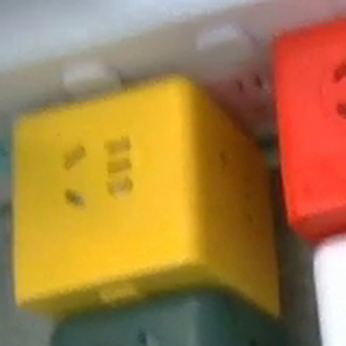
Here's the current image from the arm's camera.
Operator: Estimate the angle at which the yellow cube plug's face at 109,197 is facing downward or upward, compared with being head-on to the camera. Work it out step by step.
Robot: Normal (right, down, forward): x=-0.47, y=-0.38, z=-0.80
Result: Up by 25 degrees
